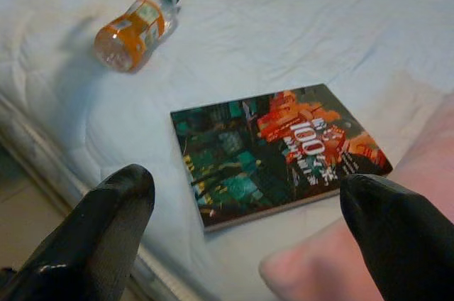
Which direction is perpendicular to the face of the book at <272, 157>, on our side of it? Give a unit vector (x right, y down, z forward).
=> x=0.04, y=-0.61, z=-0.79
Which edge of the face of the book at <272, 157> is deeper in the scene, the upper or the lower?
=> upper
